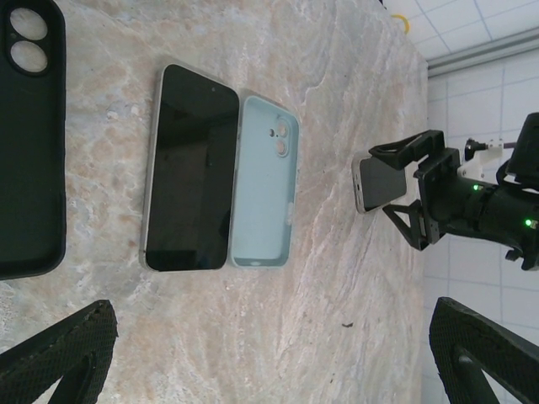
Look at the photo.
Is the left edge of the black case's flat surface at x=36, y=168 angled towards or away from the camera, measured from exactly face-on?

Towards.

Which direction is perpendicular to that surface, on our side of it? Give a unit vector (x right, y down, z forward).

(0.72, -0.03, -0.69)

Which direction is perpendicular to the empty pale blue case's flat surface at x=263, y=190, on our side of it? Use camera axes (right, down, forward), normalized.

(0.73, -0.02, -0.68)

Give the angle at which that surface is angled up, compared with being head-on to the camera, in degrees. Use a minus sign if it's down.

4

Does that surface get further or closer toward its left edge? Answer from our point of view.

Closer.

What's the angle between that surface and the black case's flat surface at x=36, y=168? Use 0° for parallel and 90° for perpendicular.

1 deg.

